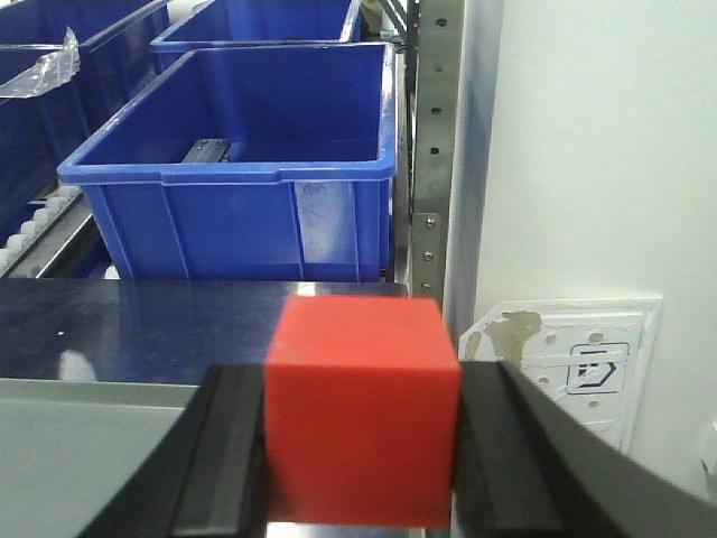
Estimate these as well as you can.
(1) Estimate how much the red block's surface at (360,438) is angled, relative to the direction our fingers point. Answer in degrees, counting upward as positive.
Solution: -2
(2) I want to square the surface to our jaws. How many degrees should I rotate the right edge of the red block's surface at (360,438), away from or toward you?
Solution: Turn it 3 degrees toward me
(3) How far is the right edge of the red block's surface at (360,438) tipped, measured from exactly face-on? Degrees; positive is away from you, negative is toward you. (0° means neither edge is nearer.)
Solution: 5
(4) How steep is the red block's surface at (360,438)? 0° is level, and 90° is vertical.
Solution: 87 degrees
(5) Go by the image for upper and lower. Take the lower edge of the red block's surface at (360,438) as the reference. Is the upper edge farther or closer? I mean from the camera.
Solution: Closer
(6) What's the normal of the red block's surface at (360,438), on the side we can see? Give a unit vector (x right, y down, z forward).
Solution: x=0.06, y=0.43, z=-0.90
